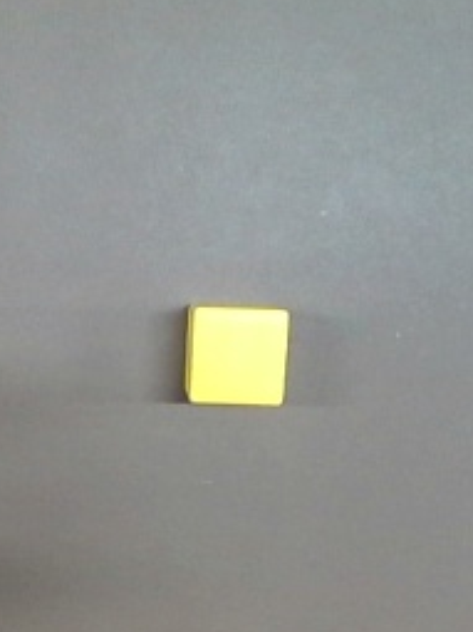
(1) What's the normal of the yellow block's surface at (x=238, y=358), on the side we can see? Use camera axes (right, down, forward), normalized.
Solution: (0.09, 0.02, -1.00)
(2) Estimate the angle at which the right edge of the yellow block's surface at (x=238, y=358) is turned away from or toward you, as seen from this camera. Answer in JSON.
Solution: {"direction": "away", "degrees": 5}
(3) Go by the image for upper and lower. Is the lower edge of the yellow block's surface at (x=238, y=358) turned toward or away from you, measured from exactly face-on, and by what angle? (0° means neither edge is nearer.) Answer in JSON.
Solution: {"direction": "away", "degrees": 4}
